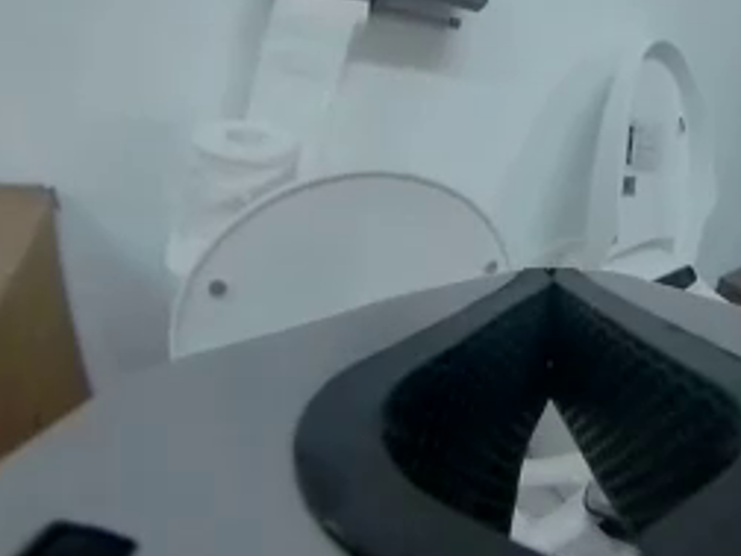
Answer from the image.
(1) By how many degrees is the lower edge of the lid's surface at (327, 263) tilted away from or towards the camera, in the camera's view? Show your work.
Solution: Normal (right, down, forward): x=0.28, y=0.44, z=-0.85
Result: 25° away from the camera
